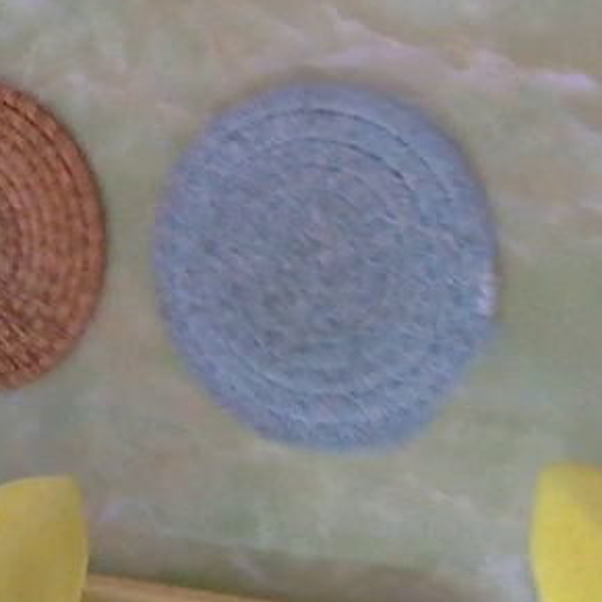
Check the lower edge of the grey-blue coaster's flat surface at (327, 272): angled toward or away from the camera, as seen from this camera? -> away from the camera
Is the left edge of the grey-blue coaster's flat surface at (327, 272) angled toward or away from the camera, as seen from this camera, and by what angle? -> away from the camera by 14 degrees
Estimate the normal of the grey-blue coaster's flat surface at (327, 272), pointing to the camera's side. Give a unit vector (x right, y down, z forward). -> [-0.27, 0.20, -0.94]
